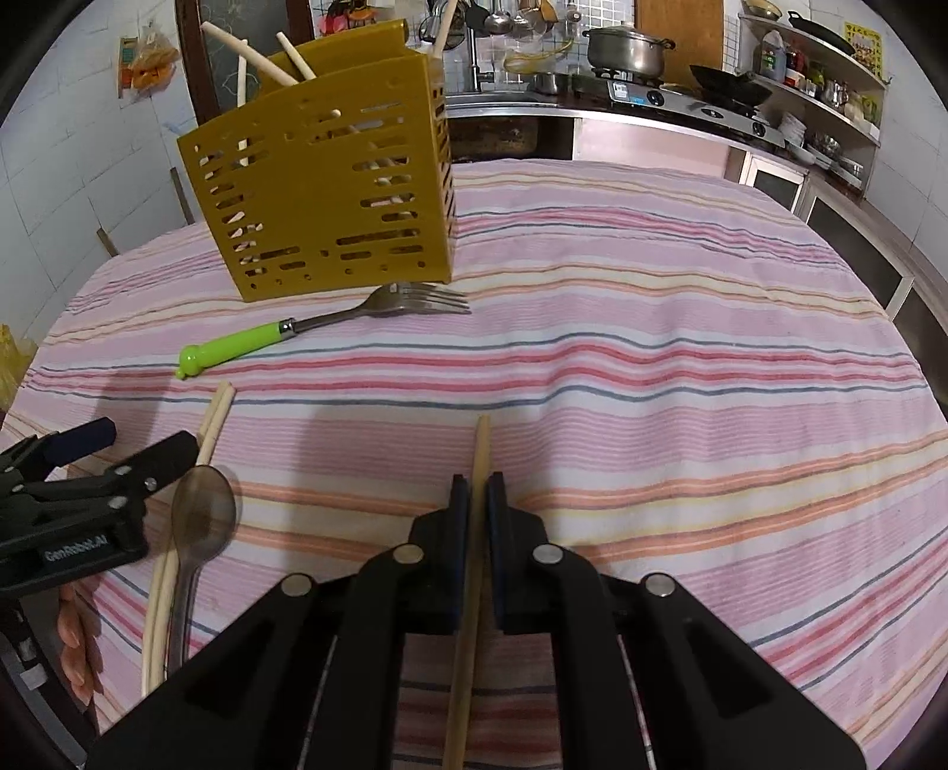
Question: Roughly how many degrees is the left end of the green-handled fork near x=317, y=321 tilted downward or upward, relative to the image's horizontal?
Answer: Down by 16 degrees

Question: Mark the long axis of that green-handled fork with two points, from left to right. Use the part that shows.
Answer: x=174, y=368 and x=465, y=286

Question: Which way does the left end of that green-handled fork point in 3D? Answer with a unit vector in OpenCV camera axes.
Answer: (-0.97, 0.22, -0.11)

